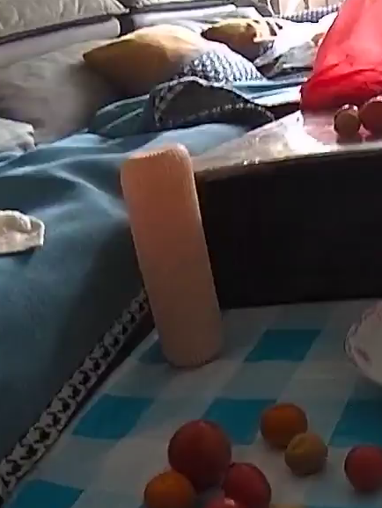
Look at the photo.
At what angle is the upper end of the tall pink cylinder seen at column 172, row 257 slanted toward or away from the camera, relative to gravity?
2 degrees away
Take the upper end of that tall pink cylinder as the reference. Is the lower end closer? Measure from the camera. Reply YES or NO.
NO
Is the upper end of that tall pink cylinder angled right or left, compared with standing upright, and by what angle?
1 degree right
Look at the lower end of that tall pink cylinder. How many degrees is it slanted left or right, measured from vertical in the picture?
11 degrees right
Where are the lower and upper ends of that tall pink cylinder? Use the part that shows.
column 197, row 365 and column 153, row 149
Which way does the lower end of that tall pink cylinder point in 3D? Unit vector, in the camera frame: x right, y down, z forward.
x=0.21, y=0.95, z=0.22
